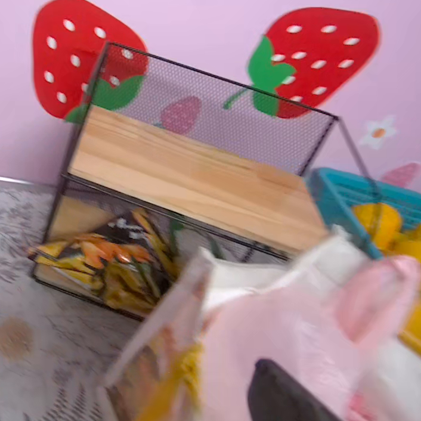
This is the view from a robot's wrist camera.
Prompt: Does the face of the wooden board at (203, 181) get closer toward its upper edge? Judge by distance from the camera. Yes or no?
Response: No.

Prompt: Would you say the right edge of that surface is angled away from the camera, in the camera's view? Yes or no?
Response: Yes.

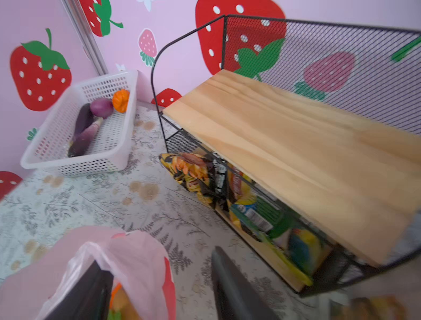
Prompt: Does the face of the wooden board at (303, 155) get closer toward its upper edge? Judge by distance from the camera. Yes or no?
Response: No.

